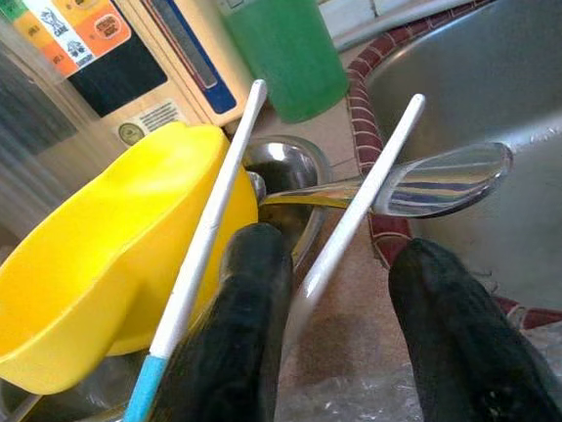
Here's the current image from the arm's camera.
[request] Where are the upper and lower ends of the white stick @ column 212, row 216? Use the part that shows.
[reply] column 262, row 80 and column 160, row 357
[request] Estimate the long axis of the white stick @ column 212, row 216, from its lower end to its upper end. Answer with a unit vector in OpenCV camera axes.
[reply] x=0.27, y=-0.89, z=0.38
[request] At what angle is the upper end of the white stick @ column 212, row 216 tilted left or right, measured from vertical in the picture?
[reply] 20° right
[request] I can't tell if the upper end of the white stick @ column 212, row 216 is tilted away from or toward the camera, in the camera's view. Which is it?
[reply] Away from the camera
